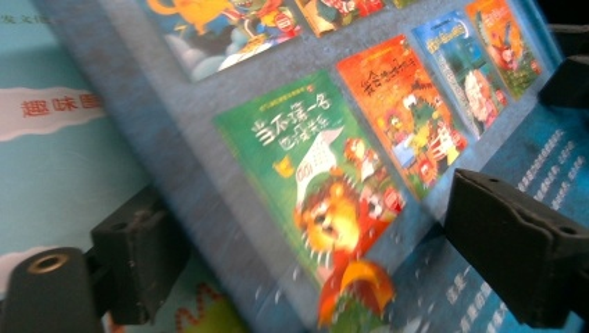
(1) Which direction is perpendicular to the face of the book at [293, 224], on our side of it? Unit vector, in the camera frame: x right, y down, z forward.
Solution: x=0.33, y=-0.18, z=-0.92
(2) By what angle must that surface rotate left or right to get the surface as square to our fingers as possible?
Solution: turn it 22° left
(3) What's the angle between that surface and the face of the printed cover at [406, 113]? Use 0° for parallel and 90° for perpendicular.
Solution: 10°
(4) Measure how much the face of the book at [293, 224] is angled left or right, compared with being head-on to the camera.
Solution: 19° right
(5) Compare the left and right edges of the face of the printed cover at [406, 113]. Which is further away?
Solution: right
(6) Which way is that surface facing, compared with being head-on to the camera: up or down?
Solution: up
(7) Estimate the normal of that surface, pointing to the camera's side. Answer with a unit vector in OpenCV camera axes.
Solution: x=0.46, y=-0.26, z=-0.85
